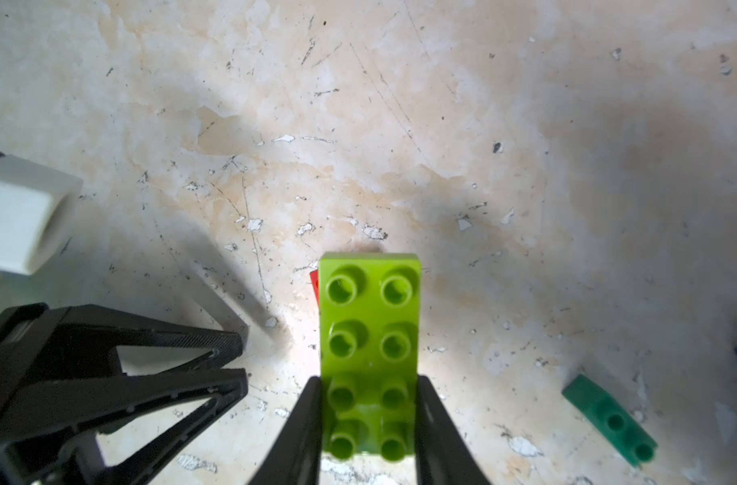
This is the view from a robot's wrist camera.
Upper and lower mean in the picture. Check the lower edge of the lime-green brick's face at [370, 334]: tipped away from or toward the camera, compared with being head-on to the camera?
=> Away.
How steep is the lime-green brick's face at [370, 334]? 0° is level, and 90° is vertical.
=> 8 degrees.
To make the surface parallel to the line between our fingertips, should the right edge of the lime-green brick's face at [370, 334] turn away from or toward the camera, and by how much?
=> Turn it away from the camera by 1 degree.
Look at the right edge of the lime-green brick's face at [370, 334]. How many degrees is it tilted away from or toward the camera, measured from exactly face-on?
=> Away by 1 degree.
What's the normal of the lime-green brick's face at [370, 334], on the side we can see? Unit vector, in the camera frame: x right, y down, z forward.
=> x=0.01, y=0.08, z=-1.00
